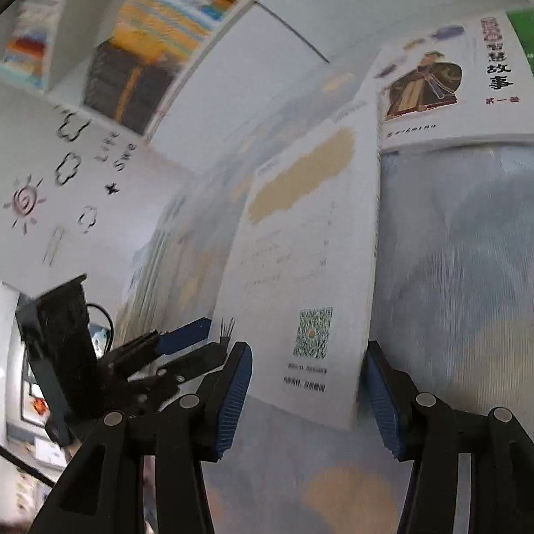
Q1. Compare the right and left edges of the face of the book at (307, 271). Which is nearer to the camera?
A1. Right

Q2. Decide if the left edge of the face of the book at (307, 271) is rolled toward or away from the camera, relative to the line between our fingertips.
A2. Away

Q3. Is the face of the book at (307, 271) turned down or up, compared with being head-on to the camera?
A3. Up

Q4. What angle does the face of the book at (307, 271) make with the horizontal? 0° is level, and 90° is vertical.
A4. 2°

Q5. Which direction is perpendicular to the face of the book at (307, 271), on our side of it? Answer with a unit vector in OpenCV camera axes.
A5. [-0.78, -0.38, -0.50]

